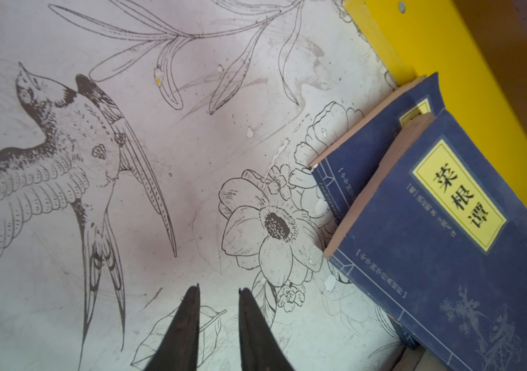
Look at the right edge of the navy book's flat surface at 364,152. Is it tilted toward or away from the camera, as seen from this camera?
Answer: away
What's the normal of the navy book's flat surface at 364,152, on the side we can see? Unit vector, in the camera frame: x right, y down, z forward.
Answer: (0.44, 0.12, -0.89)
